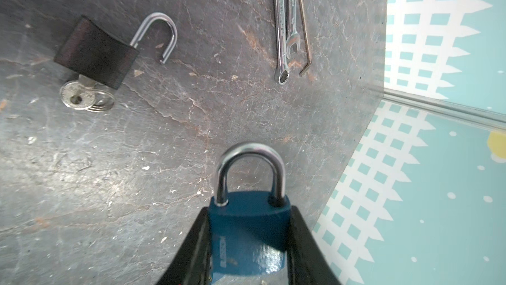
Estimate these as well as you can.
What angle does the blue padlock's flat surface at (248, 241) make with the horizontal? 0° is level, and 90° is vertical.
42 degrees.
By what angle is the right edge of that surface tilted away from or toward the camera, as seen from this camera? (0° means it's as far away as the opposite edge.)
0 degrees.
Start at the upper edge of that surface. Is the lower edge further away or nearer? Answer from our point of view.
Further away.
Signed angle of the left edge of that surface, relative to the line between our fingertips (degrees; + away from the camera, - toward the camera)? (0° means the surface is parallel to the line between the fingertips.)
1
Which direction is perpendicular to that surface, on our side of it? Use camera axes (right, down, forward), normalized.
x=0.03, y=0.38, z=-0.92
